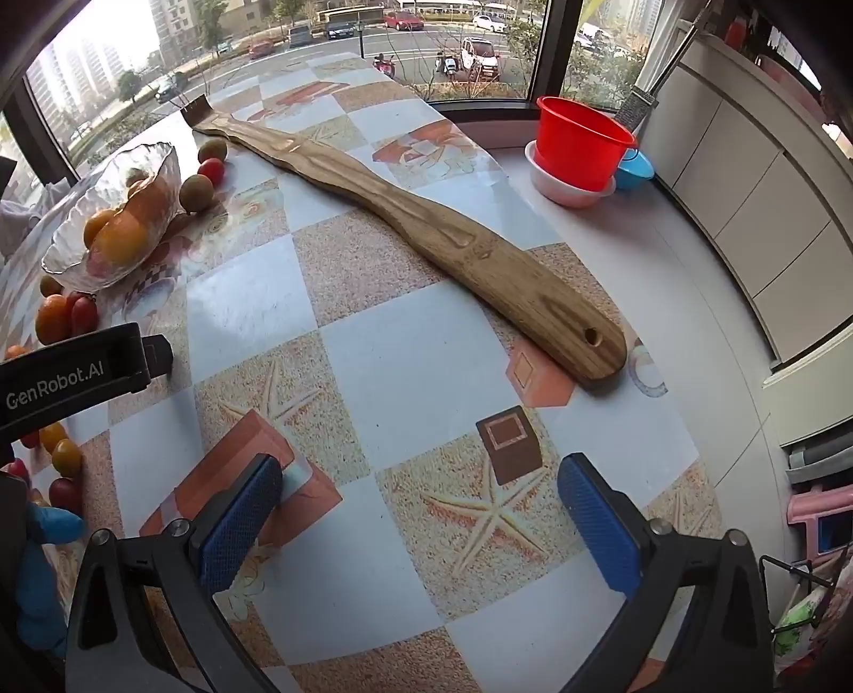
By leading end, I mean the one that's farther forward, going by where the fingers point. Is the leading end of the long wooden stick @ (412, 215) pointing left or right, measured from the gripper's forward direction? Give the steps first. Ends: left (180, 112); right (620, 368)
Axis, right to left (right, down, forward): [-0.75, -0.61, 0.27]
Fingers: [-0.03, -0.20, 0.98]
Result: left
